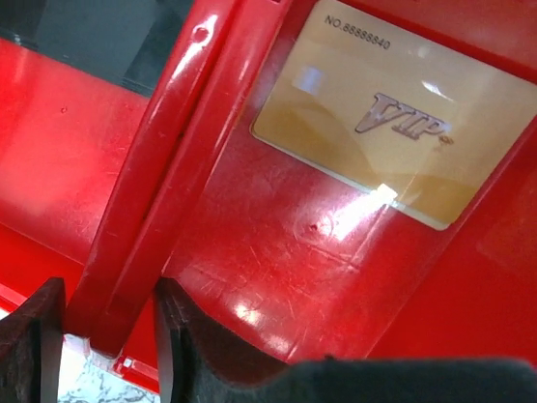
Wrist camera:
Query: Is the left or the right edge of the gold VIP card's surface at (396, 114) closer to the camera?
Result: left
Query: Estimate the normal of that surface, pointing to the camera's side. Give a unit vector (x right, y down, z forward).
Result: x=0.09, y=0.15, z=-0.98
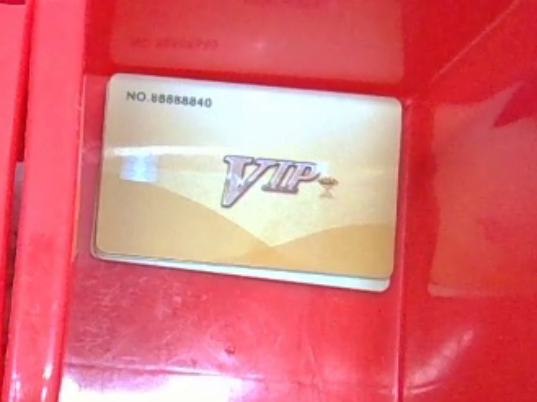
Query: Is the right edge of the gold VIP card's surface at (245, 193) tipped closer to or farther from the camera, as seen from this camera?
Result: farther
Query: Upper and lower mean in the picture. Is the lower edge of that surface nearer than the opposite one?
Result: yes
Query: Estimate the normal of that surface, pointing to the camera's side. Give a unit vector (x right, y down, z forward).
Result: x=0.31, y=-0.32, z=-0.89
